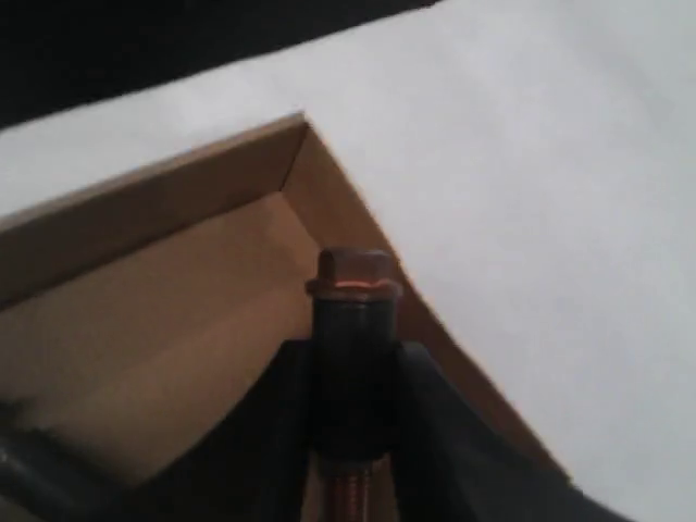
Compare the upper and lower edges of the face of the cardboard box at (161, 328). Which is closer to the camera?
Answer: lower
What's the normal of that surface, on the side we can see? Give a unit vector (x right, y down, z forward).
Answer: x=0.36, y=-0.29, z=-0.89
